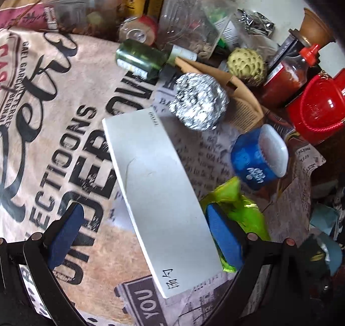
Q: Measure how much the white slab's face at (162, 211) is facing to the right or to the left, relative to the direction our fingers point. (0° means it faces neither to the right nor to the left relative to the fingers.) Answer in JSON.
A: {"direction": "right", "degrees": 5}
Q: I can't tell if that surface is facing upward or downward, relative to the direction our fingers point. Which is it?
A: up
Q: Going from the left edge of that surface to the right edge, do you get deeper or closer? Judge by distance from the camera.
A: deeper
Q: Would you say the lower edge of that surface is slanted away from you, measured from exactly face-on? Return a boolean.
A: false
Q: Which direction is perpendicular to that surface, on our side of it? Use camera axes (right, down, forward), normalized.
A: (0.23, -0.46, -0.86)
